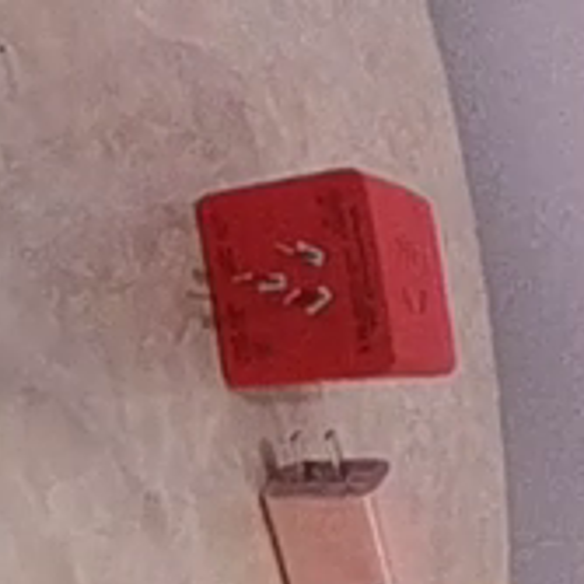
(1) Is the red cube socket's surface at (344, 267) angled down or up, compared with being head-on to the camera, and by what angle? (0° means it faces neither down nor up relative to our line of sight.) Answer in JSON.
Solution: {"direction": "up", "degrees": 2}
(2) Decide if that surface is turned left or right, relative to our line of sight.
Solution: left
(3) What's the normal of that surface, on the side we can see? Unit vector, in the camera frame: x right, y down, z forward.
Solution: (-0.44, -0.02, -0.90)
